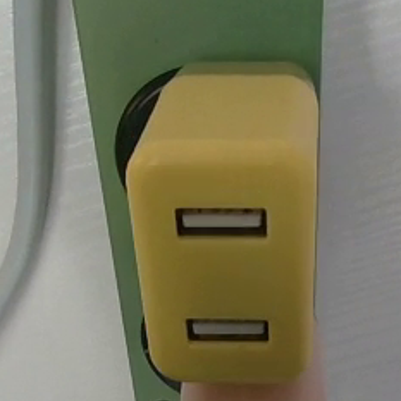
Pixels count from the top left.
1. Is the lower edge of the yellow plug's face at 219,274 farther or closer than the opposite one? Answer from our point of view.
Farther.
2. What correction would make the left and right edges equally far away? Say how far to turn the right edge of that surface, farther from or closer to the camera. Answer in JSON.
{"turn": "farther", "degrees": 7}
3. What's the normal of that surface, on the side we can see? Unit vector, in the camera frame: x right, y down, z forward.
(-0.12, 0.44, -0.89)
